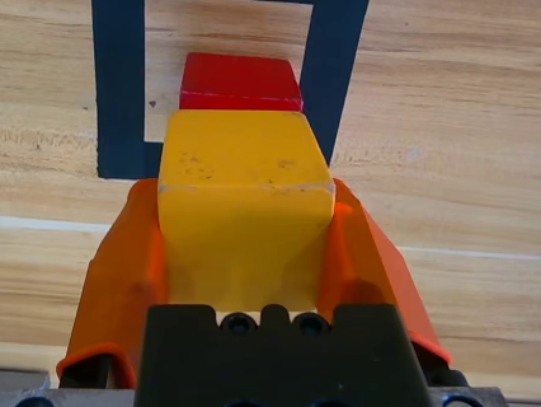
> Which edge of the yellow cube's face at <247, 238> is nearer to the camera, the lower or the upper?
Upper
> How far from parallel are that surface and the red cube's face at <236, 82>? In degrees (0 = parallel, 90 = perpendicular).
90°
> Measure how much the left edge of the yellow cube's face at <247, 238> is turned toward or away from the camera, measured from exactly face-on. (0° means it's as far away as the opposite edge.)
5° toward
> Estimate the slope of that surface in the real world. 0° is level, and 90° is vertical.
2°
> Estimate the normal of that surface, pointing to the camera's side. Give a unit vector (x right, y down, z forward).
x=0.10, y=0.57, z=-0.82
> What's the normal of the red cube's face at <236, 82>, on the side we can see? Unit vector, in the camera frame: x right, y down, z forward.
x=0.12, y=-0.83, z=-0.55
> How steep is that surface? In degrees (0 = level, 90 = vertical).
89°
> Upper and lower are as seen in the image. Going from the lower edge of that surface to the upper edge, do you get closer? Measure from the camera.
No
